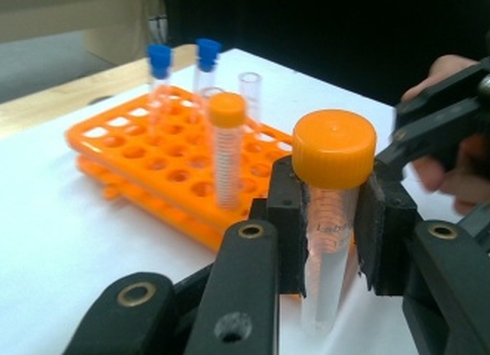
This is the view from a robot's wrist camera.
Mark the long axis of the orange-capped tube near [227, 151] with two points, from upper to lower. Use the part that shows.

[227, 92] and [227, 208]

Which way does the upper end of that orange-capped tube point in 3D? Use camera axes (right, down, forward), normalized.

x=0.04, y=-0.67, z=-0.74

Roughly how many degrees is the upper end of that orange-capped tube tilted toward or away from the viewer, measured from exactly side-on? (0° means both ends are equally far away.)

45° toward

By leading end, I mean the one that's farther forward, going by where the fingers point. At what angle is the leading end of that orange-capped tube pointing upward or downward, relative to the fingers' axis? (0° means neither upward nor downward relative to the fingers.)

60° down

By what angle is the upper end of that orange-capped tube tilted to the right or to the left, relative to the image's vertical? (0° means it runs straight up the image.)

0°

